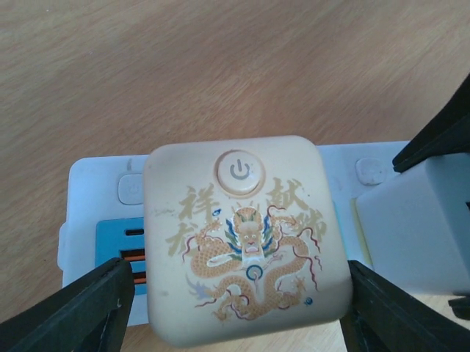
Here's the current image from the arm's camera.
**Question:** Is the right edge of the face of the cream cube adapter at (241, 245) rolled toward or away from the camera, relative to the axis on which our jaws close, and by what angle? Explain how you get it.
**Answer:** Normal (right, down, forward): x=0.12, y=-0.32, z=-0.94
Line between the fingertips: x=1.00, y=0.01, z=-0.01
Result: Away from the camera by 7 deg.

